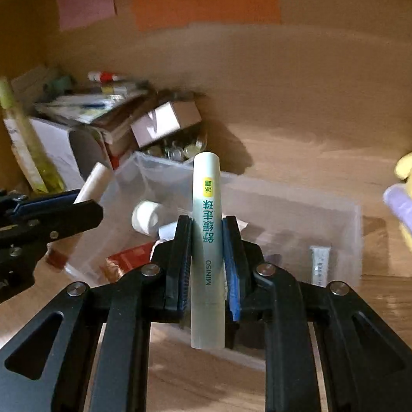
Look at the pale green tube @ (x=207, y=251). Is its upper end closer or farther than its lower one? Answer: farther
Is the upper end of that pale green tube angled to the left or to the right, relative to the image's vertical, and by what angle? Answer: 1° left
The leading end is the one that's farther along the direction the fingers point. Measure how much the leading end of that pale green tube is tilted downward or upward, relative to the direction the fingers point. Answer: 44° up
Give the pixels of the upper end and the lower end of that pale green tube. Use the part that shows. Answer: (x=204, y=152) and (x=209, y=348)
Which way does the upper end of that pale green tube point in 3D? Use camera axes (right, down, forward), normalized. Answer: (-0.02, -0.93, 0.37)
